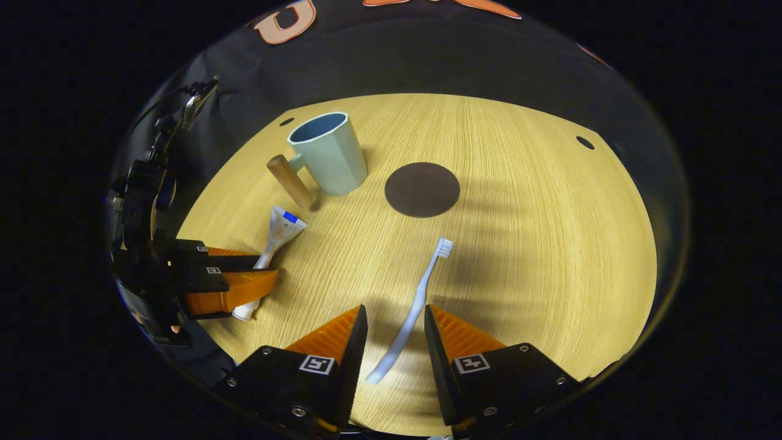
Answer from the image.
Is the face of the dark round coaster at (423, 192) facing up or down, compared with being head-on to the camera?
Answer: Up
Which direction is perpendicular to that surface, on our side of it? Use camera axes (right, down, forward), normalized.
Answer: (-0.14, -0.49, -0.86)
